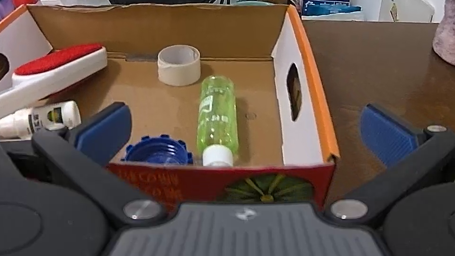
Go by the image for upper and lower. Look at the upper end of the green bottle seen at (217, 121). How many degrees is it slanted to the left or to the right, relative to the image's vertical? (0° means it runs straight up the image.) 0 degrees
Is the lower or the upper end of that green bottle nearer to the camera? lower
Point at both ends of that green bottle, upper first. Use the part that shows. (218, 76) and (217, 166)
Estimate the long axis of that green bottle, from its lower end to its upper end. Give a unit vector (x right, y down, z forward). [-0.01, -0.75, 0.66]
